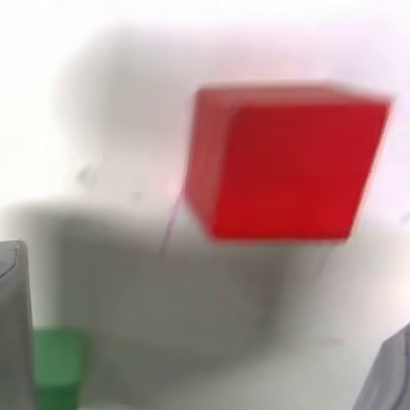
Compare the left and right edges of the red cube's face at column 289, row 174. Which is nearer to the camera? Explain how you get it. Normal (right, down, forward): [0.23, 0.33, -0.92]
Result: the left edge
